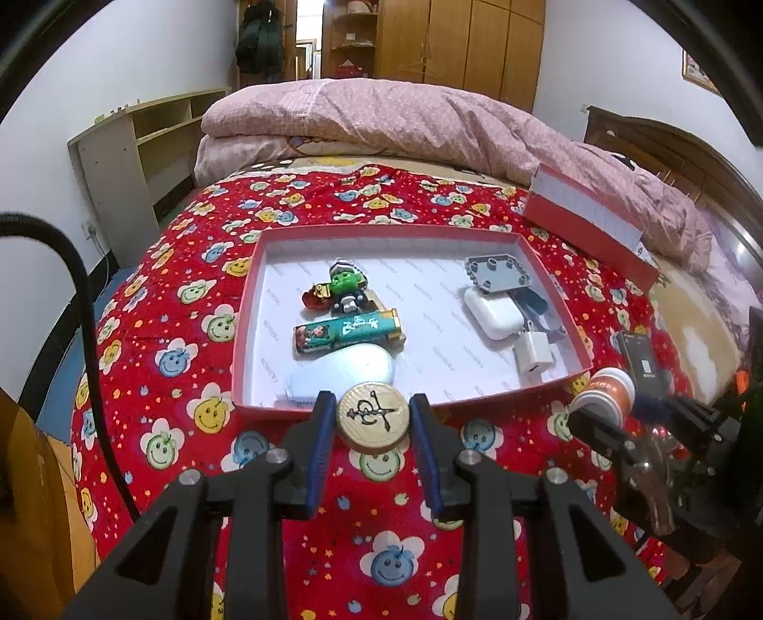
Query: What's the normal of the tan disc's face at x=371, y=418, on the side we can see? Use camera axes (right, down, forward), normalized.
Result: [0.04, -0.64, -0.77]
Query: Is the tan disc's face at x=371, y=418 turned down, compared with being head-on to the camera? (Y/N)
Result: N
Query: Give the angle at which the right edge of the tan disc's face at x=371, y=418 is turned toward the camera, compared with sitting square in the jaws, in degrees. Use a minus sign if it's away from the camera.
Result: 0
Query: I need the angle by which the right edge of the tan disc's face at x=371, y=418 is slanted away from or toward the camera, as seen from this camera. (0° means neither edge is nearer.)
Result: Away by 1 degree
